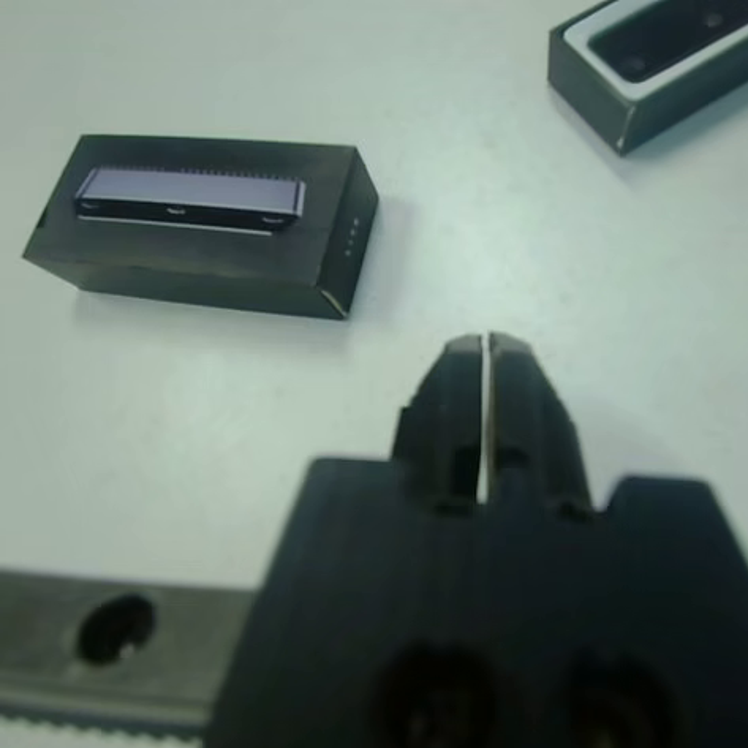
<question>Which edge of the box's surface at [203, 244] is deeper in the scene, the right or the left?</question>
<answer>left</answer>
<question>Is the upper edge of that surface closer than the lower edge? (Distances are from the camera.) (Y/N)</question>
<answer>N</answer>
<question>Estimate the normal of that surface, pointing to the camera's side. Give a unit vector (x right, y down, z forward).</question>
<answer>(-0.30, -0.24, -0.92)</answer>
